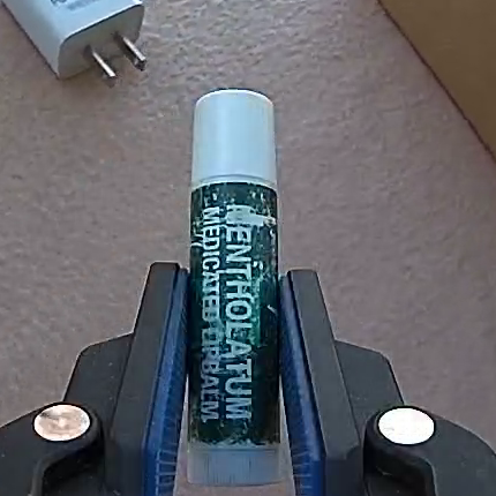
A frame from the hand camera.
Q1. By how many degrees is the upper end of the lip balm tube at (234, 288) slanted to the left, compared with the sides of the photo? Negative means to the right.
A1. 1

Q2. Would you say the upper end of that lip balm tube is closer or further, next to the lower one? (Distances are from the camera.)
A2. Further.

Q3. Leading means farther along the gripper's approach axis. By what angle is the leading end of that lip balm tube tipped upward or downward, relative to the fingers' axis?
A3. Up by 46°.

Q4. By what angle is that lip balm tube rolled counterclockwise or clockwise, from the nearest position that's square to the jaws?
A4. CCW by 1°.

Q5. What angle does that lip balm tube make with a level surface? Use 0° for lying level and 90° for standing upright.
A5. 6°.

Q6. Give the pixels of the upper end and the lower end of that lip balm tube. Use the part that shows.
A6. (232, 89) and (236, 486)

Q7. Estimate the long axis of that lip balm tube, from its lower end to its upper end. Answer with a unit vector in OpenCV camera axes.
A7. [-0.02, -0.96, 0.29]

